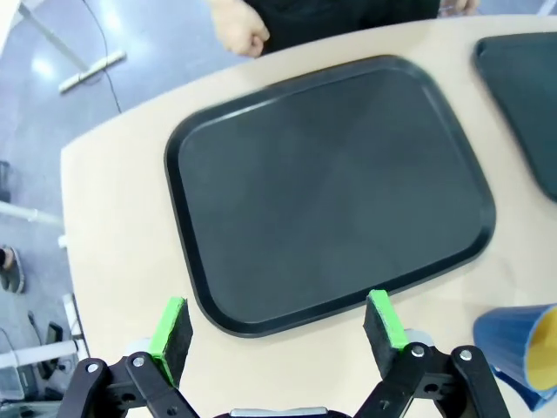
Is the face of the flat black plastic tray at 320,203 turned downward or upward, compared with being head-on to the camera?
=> Upward.
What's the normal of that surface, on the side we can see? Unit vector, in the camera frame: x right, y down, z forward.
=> [-0.11, -0.22, -0.97]
